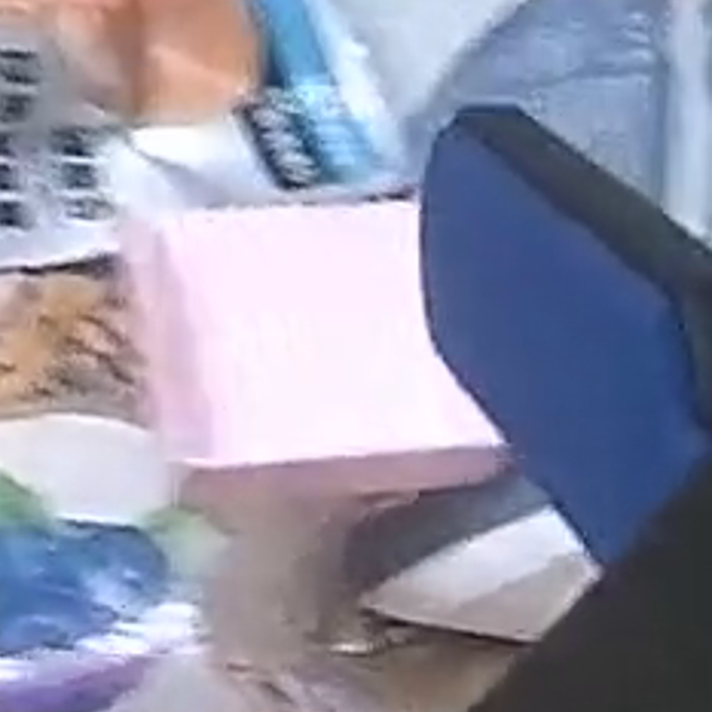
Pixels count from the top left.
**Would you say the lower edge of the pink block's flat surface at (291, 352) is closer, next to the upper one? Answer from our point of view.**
Yes.

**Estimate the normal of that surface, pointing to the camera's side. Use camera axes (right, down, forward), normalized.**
[0.11, -0.60, -0.79]

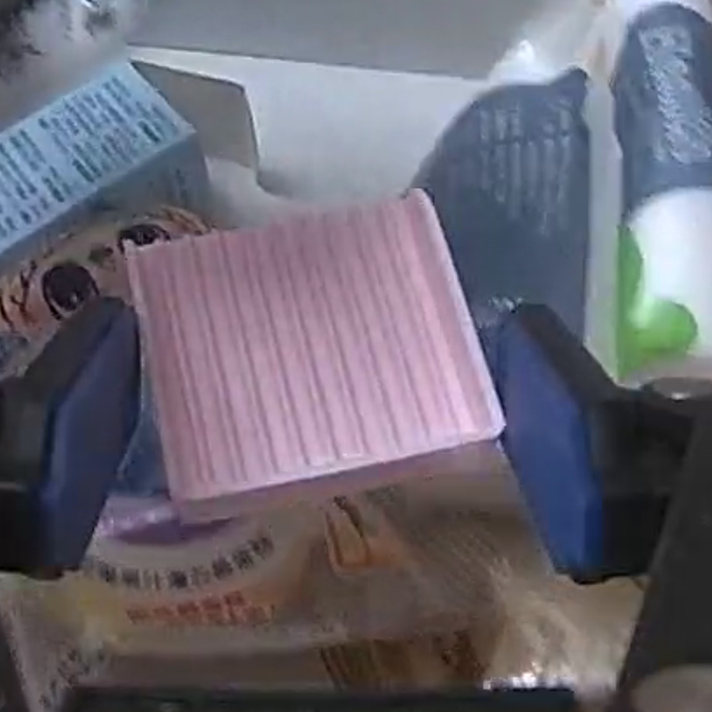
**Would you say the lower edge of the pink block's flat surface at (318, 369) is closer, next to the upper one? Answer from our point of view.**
Yes.

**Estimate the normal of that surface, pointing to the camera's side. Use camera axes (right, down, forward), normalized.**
[-0.02, -0.39, -0.92]

